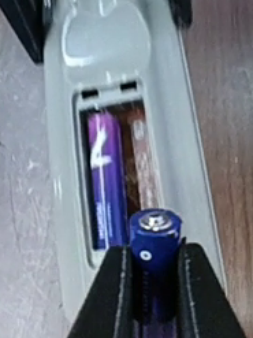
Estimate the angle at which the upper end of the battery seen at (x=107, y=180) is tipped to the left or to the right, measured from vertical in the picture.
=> To the left by 5 degrees.
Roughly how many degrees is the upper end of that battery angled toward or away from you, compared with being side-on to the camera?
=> Away from me by 13 degrees.
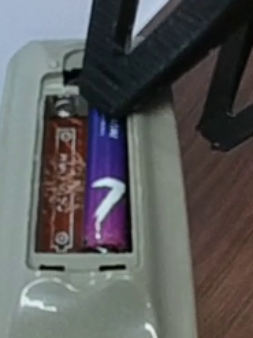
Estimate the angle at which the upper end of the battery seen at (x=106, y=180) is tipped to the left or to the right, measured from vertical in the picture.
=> 0 degrees.
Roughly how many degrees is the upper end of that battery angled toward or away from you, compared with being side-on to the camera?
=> Away from me by 30 degrees.
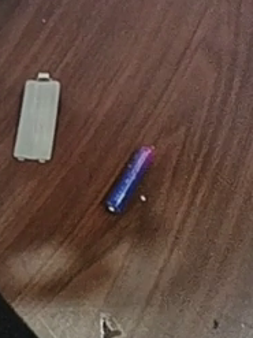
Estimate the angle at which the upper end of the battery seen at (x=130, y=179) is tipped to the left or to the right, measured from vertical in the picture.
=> To the right by 32 degrees.
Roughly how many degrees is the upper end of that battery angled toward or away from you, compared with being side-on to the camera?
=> Away from me by 26 degrees.
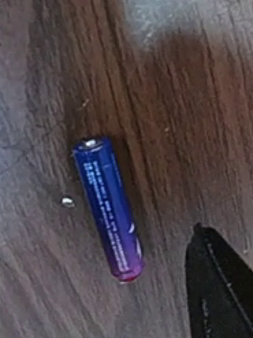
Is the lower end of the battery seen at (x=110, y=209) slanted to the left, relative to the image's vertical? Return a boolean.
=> False
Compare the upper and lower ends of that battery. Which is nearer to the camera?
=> The upper end.
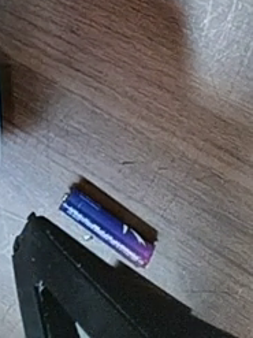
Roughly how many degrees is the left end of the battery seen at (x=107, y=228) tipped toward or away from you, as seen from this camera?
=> Toward me by 8 degrees.
